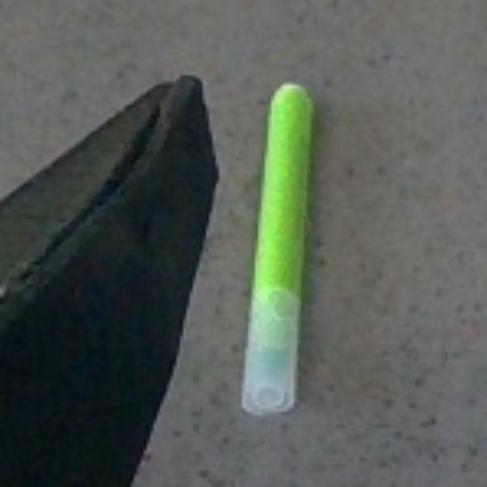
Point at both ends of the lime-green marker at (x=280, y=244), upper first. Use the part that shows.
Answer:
(x=293, y=86) and (x=267, y=413)
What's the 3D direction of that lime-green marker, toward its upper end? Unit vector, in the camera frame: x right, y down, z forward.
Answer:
x=0.06, y=-0.75, z=0.66
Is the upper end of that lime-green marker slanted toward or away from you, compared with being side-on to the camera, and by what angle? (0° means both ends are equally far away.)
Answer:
42° away
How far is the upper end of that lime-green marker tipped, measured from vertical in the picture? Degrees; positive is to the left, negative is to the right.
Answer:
-5
